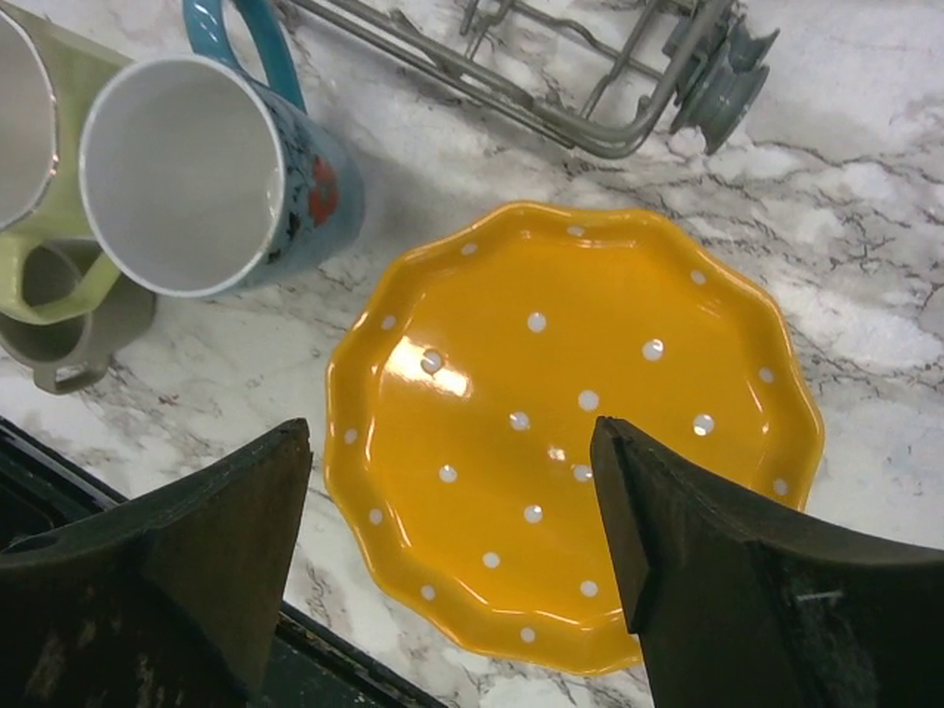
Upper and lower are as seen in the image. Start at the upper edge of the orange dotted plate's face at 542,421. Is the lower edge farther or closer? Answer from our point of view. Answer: farther
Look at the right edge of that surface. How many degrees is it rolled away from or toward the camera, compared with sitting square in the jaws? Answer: 12 degrees toward
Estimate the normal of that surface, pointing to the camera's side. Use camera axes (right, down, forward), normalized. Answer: x=-0.22, y=0.18, z=-0.96
